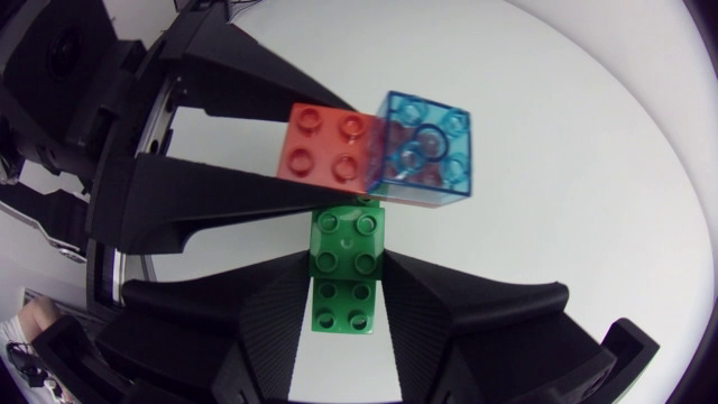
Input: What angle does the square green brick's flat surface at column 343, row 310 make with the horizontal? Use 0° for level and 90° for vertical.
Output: 23 deg.
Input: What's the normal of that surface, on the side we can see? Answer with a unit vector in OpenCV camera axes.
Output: [0.05, -0.03, -1.00]
